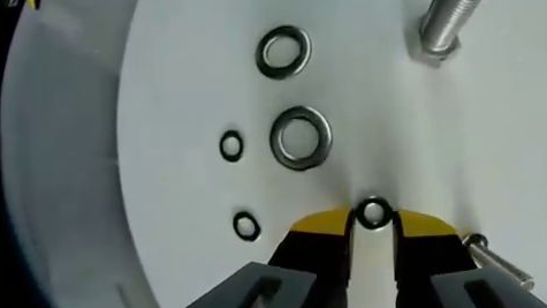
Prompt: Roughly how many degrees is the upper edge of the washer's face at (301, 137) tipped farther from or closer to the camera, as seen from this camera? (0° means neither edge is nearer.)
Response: 5 degrees farther

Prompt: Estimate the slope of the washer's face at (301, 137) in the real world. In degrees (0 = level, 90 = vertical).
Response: 0 degrees

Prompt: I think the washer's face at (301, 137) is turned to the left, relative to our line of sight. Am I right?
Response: yes

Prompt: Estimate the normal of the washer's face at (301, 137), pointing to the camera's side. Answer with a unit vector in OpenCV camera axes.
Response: x=-0.36, y=-0.03, z=-0.93

